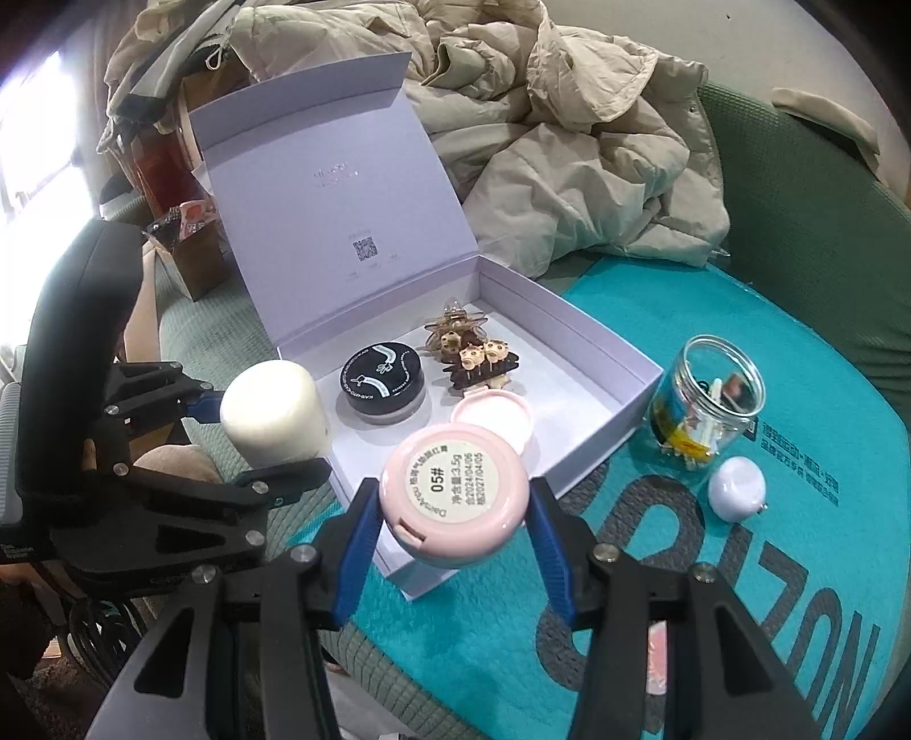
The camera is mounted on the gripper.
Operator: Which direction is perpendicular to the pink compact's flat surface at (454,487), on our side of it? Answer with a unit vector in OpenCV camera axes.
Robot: (-0.01, -0.69, -0.72)
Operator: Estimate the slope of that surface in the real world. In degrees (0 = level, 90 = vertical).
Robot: 3°.
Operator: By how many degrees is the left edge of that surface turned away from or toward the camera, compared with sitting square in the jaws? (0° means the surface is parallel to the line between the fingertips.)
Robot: 1° away.
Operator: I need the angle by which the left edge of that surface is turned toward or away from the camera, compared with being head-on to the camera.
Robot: 1° away.
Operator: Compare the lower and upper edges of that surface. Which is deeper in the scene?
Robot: Upper.
